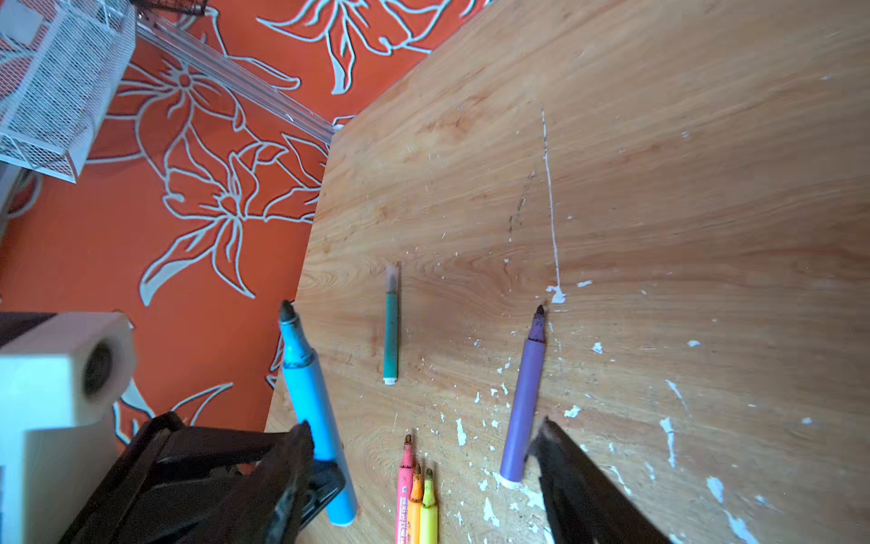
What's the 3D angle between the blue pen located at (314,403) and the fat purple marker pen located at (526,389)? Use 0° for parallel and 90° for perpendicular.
38°
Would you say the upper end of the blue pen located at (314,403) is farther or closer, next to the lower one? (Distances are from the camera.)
Closer
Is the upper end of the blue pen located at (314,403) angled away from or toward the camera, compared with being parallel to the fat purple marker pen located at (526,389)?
Toward the camera
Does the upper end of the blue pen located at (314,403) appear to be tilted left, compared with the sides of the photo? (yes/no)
Yes
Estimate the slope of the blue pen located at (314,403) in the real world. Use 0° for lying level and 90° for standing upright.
37°
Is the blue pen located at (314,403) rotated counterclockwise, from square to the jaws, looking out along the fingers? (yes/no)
Yes
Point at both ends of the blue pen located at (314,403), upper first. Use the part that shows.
(276,303) and (358,518)
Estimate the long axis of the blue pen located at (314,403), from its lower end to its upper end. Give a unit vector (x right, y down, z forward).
(-0.19, -0.91, -0.36)
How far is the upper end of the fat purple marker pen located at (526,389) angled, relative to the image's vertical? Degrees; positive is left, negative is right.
-10
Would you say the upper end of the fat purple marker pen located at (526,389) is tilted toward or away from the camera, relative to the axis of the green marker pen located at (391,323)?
Toward the camera
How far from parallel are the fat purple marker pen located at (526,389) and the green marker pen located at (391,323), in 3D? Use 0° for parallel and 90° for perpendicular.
22°
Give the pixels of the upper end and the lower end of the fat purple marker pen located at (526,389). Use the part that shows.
(542,305) and (508,486)
